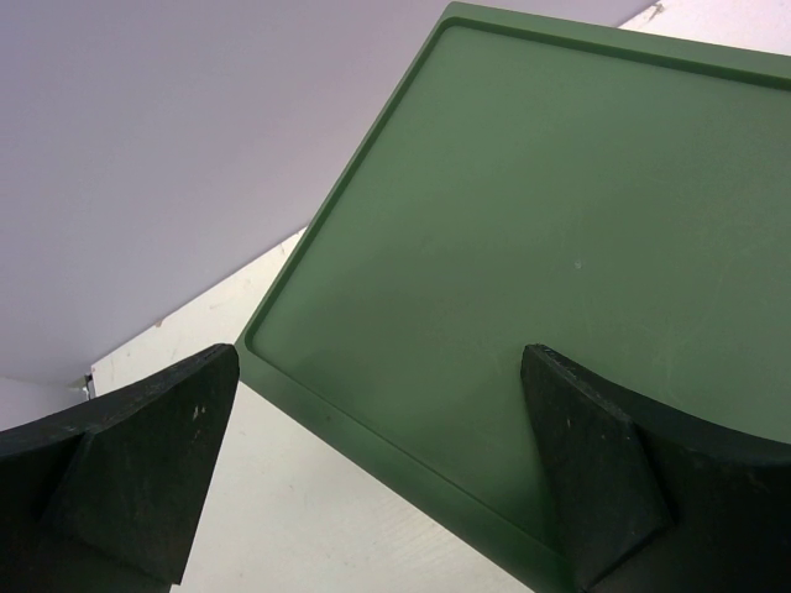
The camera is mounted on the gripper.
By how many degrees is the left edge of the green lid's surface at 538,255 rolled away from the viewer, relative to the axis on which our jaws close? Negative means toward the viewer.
17
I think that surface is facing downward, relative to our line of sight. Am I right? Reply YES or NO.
NO
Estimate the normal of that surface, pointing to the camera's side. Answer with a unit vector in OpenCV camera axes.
x=-0.31, y=-0.38, z=-0.87
